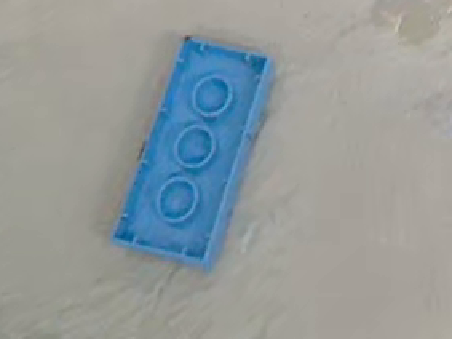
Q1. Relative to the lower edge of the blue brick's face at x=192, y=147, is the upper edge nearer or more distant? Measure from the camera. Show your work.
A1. Normal (right, down, forward): x=-0.24, y=-0.26, z=-0.94
Result: more distant

